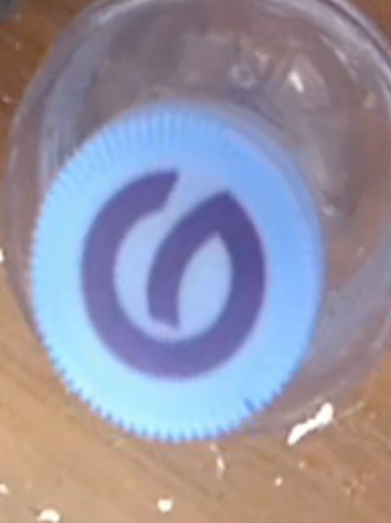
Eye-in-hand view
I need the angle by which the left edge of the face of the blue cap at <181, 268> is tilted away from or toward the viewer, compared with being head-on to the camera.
Away by 5 degrees

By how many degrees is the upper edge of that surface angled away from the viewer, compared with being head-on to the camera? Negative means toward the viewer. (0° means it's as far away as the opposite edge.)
-4

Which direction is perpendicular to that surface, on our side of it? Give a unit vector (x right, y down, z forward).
(-0.07, 0.07, -0.99)

